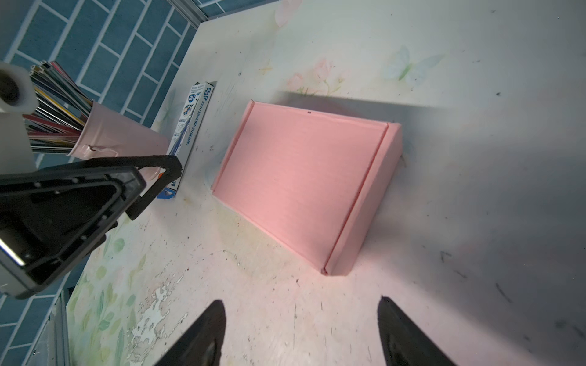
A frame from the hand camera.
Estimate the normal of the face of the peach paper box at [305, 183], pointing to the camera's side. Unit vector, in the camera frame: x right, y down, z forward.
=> x=-0.53, y=-0.31, z=-0.79
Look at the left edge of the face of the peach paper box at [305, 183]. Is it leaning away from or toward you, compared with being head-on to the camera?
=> away
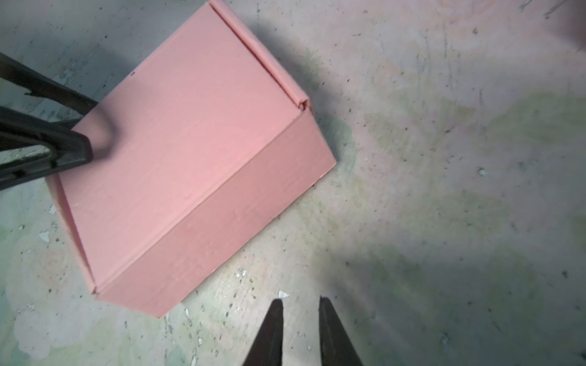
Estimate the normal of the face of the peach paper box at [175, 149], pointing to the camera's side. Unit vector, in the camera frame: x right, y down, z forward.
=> x=-0.22, y=-0.24, z=-0.95
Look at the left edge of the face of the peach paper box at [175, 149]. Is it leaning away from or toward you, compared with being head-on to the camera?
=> away
